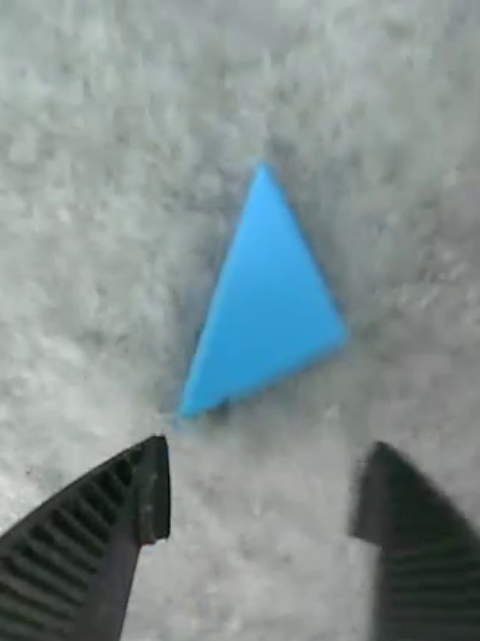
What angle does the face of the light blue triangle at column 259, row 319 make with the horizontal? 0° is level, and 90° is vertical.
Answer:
2°.
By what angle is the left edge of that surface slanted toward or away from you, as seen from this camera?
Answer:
4° toward.
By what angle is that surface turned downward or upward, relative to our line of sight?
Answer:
14° down.
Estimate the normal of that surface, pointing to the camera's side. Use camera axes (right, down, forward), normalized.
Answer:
[0.05, 0.24, -0.97]
